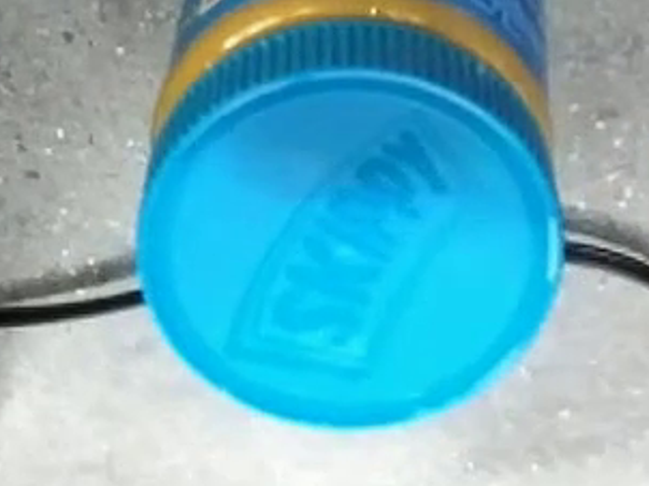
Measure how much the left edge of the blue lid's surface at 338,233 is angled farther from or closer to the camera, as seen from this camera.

Farther from the camera by 7°.

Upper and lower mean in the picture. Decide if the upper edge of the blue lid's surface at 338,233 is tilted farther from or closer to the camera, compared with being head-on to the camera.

Closer to the camera.

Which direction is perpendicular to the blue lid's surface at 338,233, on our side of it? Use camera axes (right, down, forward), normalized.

x=-0.11, y=0.43, z=-0.89

